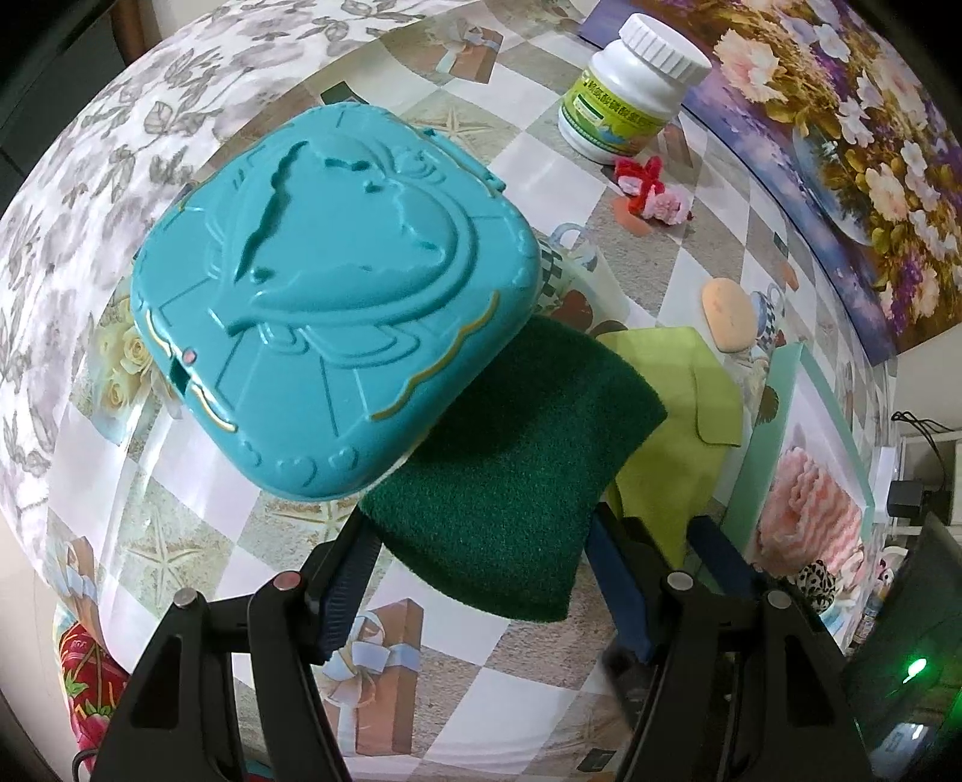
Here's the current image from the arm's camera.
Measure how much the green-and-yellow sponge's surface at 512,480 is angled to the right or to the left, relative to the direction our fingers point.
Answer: 2 degrees right.
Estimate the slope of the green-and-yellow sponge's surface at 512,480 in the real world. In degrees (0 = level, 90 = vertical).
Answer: 13 degrees.
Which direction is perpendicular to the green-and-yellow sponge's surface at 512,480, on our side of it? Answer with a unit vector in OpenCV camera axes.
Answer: x=0.05, y=-0.26, z=-0.97
